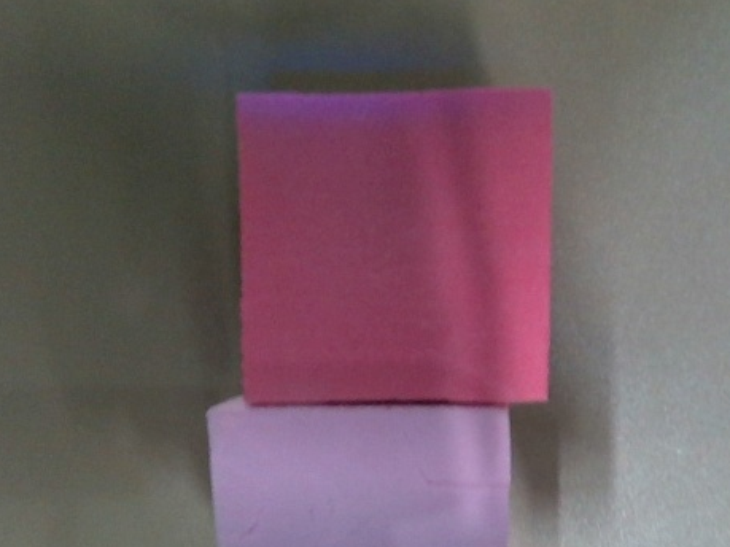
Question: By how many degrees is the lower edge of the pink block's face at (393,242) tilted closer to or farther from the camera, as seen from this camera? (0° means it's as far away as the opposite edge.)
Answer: 6° closer to the camera

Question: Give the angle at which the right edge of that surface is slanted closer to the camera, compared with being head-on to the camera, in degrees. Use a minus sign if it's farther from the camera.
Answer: 6

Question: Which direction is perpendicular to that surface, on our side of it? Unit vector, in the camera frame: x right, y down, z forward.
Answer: [-0.15, -0.06, -0.99]

